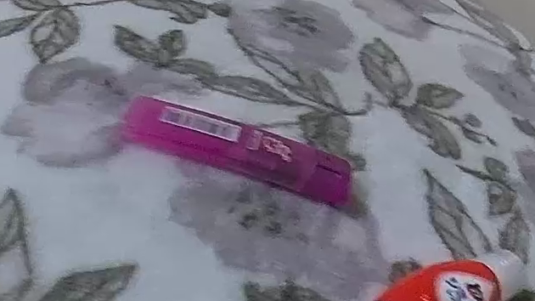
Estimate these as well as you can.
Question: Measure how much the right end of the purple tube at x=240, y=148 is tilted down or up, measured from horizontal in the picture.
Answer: 18 degrees down

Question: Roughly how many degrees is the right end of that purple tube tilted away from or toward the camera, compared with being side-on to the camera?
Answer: 2 degrees away from the camera

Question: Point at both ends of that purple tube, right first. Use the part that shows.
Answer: x=352, y=190 and x=125, y=116

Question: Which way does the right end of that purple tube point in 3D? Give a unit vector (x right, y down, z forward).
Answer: [0.94, 0.34, 0.08]

